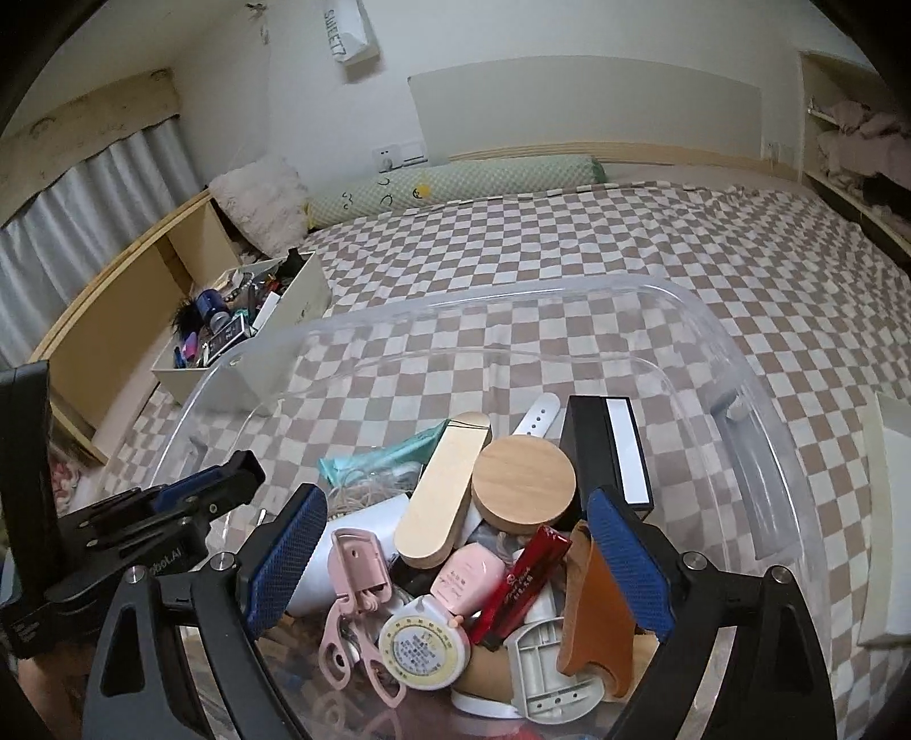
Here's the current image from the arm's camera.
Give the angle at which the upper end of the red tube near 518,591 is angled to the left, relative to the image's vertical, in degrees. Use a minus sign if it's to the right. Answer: -35
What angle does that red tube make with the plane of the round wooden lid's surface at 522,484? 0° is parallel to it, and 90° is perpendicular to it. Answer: 30 degrees.
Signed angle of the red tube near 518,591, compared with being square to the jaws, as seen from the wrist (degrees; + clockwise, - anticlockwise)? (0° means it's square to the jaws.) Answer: 32
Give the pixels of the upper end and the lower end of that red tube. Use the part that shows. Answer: 557,531 and 476,648
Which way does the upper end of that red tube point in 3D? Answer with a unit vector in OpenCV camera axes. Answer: x=0.50, y=-0.85, z=0.17
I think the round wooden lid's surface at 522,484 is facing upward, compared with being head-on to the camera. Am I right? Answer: Yes.
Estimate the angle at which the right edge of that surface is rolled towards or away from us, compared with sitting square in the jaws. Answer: 1 degree towards.
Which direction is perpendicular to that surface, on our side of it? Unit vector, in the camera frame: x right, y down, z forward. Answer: x=-0.03, y=-0.75, z=-0.66
